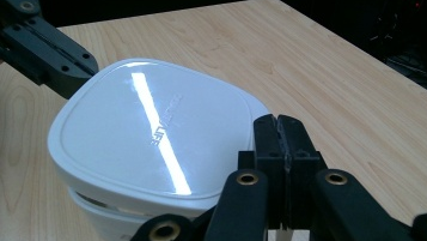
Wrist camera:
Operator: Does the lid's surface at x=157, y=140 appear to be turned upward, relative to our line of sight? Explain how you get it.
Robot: Normal (right, down, forward): (0.19, -0.62, -0.76)
Result: Yes
